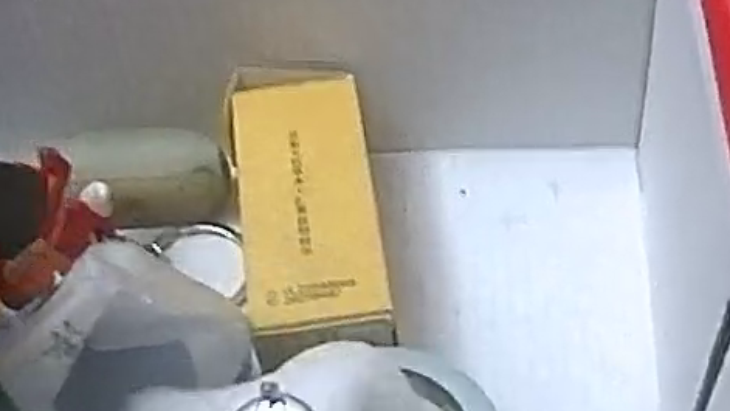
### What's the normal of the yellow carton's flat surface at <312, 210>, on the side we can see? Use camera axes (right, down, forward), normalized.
x=-0.12, y=-0.61, z=-0.78

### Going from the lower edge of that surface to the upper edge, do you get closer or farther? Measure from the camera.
Farther.

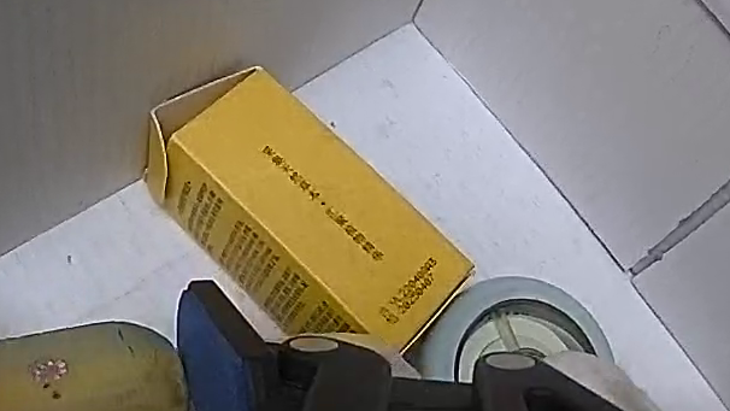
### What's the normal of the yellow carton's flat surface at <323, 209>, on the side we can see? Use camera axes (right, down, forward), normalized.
x=0.29, y=-0.42, z=-0.86

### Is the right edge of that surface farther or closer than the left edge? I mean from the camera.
Farther.

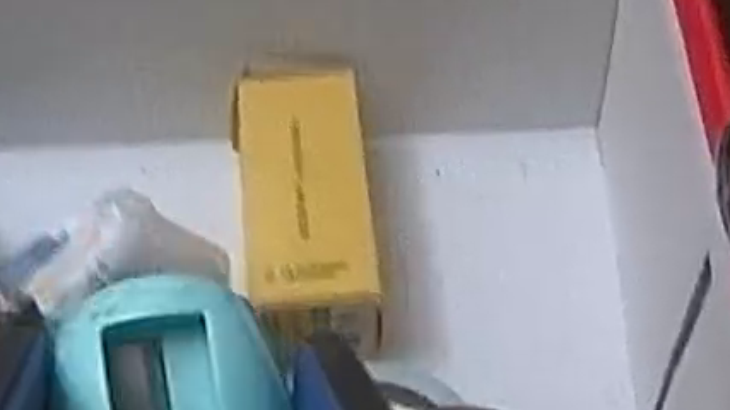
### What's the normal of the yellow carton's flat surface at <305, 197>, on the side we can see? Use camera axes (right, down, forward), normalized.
x=-0.04, y=-0.60, z=-0.80

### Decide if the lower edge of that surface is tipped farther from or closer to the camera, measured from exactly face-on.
Closer.

